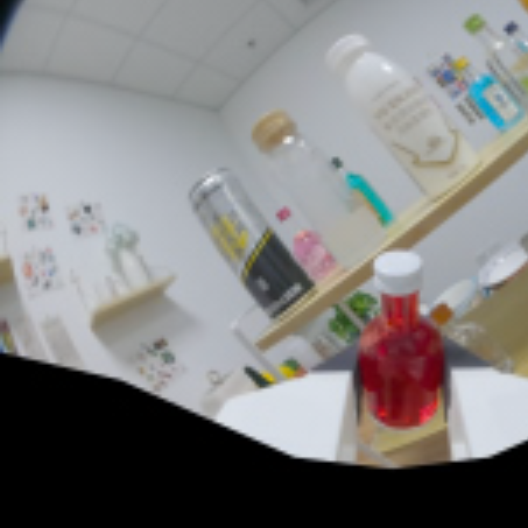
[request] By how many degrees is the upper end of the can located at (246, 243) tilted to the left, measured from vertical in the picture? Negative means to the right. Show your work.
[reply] Ends: upper (204, 179); lower (294, 302)
Result: 36
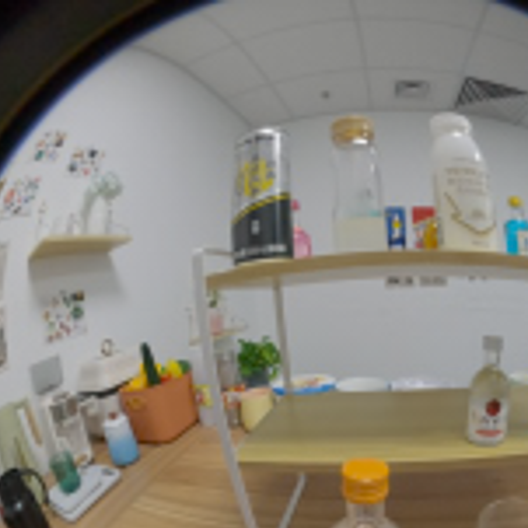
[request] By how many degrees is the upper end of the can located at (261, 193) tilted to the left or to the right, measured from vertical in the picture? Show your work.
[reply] Ends: upper (263, 130); lower (263, 260)
Result: 0°
